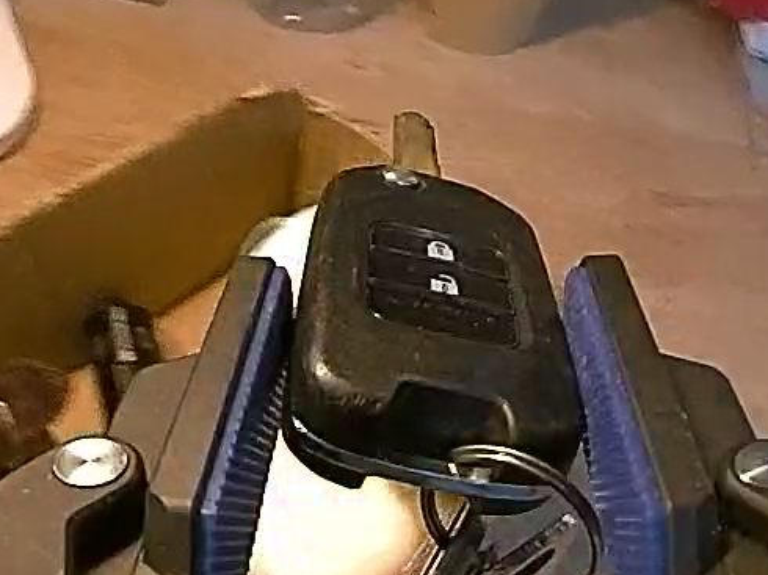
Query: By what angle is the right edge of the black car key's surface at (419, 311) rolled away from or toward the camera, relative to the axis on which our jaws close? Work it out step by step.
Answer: Normal (right, down, forward): (0.21, -0.70, -0.68)
Line between the fingertips: (1.00, 0.01, -0.04)
Result: Away by 13°
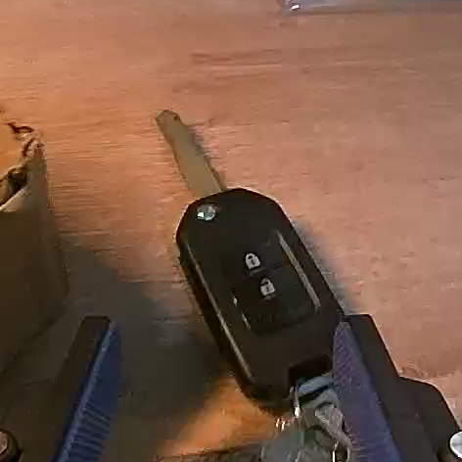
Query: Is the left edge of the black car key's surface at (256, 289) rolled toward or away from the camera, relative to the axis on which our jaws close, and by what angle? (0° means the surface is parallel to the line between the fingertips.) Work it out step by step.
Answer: Normal (right, down, forward): (0.07, -0.54, -0.84)
Line between the fingertips: (1.00, 0.00, 0.01)
Result: Toward by 3°
